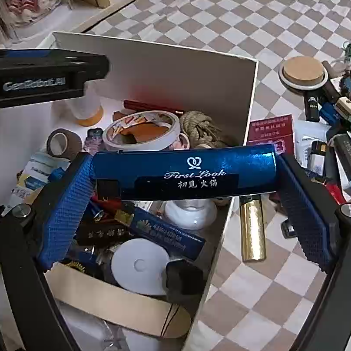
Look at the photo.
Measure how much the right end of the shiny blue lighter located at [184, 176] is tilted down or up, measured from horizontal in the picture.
3° up
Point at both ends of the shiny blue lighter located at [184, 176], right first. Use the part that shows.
[276, 166] and [92, 177]
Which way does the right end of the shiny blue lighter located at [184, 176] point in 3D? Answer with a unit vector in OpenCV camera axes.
(1.00, -0.06, -0.02)
